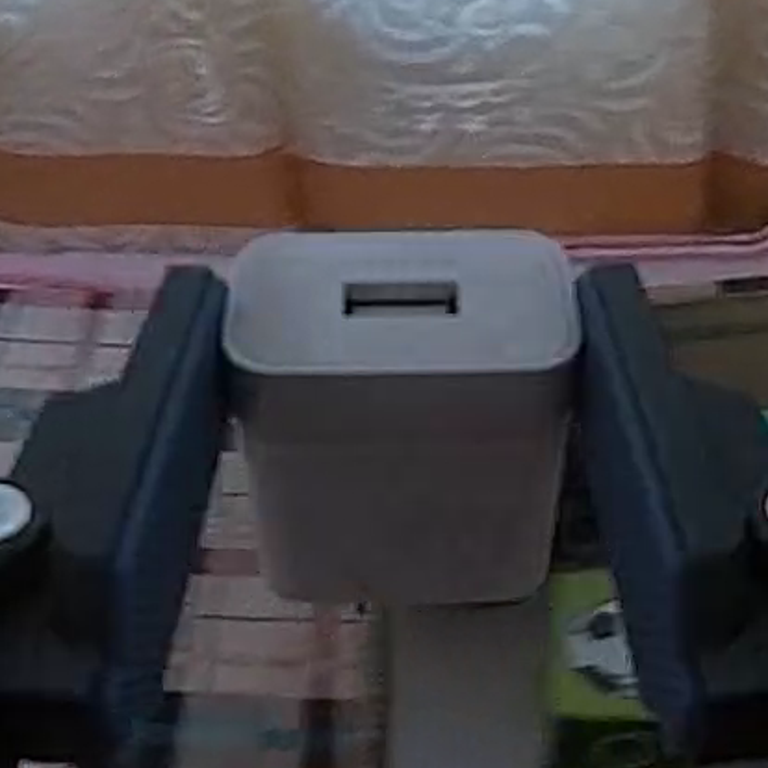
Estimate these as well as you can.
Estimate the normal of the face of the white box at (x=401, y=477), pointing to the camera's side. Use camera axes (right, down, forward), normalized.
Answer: [-0.03, 0.74, -0.67]
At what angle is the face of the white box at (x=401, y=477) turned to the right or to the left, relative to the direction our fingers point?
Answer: 1° to the left
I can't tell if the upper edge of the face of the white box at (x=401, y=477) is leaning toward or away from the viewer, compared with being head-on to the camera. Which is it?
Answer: Toward the viewer
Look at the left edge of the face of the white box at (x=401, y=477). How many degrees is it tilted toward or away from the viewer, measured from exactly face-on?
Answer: 1° away from the viewer
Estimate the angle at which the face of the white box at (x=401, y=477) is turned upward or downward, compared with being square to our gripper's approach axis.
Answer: 13° downward
